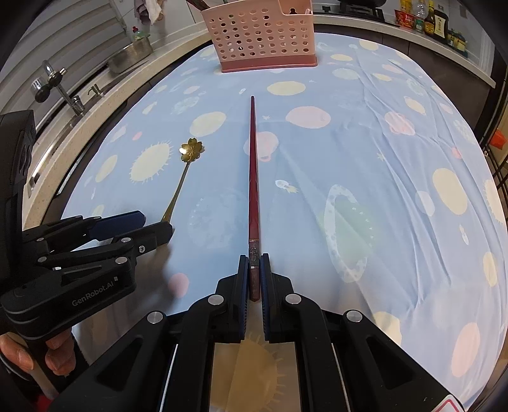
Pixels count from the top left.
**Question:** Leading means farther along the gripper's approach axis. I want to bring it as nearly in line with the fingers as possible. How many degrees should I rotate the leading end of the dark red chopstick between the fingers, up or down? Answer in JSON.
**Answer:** {"turn": "down", "degrees": 45}

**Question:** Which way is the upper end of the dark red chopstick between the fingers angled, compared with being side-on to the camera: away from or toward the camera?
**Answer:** away

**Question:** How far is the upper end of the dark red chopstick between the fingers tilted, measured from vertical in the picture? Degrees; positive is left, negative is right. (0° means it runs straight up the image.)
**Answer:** 1

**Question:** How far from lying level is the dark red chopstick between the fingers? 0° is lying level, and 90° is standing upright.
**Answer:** 2 degrees

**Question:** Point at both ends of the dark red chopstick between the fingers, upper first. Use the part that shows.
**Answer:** 252,96 and 255,302

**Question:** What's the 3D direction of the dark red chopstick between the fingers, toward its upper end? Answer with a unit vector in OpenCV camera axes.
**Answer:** (-0.01, -0.85, 0.53)

